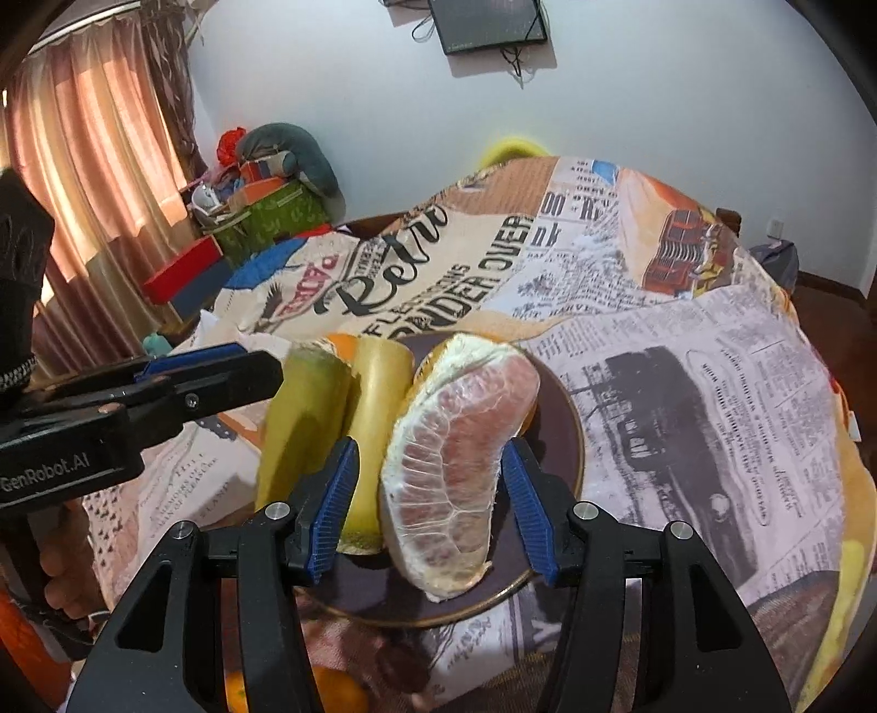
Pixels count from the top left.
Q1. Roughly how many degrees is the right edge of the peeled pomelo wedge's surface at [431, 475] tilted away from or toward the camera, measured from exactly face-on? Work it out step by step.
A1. Normal (right, down, forward): x=-0.01, y=-0.19, z=-0.98
Result: 2 degrees toward

